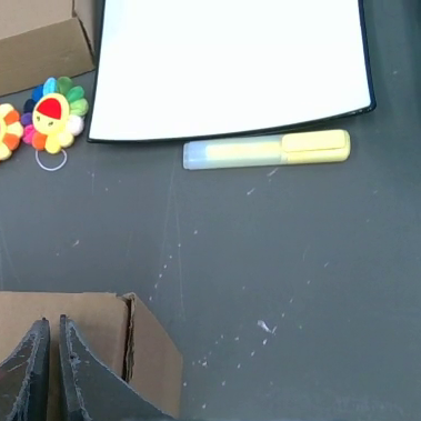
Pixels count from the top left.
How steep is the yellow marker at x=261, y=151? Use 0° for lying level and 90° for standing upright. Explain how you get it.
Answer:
Ends: left x=183, y=156; right x=350, y=145
Axis, right to left (right, down, forward): x=-0.99, y=0.00, z=0.11
Up: x=-0.04, y=-0.43, z=-0.90
Result: 3°.
